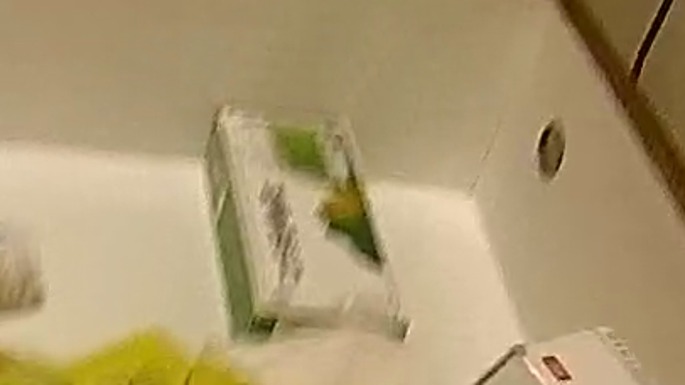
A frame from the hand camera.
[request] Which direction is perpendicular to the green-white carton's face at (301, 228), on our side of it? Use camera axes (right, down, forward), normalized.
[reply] x=0.28, y=-0.76, z=-0.59
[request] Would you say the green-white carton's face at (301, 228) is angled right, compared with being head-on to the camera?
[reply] Yep
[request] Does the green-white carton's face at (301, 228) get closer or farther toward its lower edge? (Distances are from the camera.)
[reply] Closer
